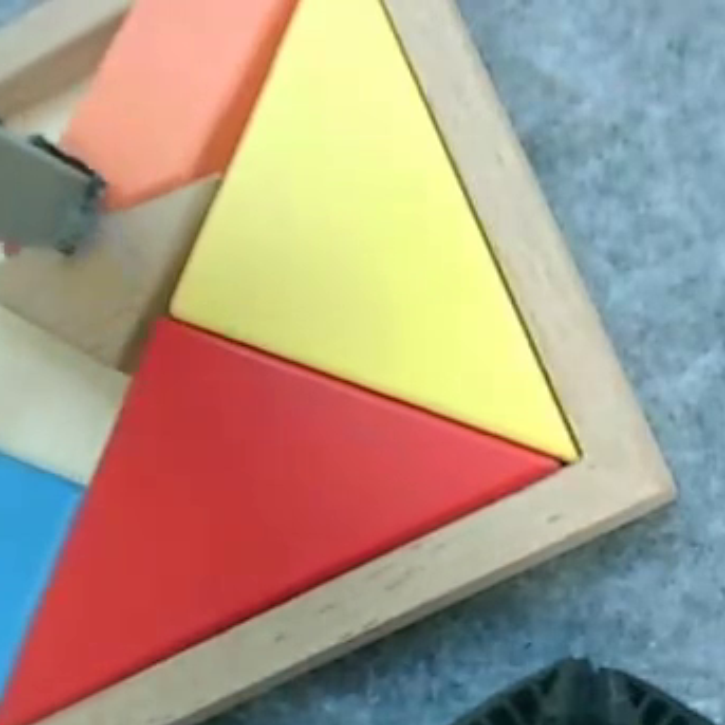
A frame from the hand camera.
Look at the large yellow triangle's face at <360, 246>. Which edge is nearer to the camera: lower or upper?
Lower.
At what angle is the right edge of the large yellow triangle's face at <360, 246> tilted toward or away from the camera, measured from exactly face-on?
Toward by 26 deg.
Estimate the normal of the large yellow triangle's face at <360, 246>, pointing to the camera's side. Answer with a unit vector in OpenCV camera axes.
(-0.42, -0.27, -0.87)
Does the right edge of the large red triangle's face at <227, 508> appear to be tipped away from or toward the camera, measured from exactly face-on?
Toward.
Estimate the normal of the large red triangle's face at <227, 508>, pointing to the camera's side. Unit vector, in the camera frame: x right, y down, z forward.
(-0.42, -0.25, -0.87)
